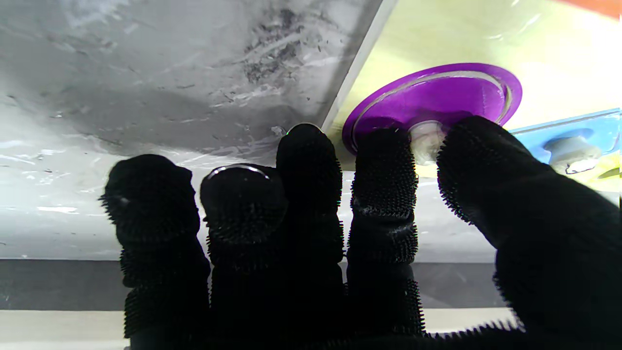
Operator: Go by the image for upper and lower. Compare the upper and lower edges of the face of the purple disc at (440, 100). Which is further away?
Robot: the lower edge
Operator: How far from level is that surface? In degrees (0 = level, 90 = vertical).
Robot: 2 degrees
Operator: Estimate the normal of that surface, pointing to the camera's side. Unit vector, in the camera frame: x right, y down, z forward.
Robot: (0.02, 0.88, -0.47)
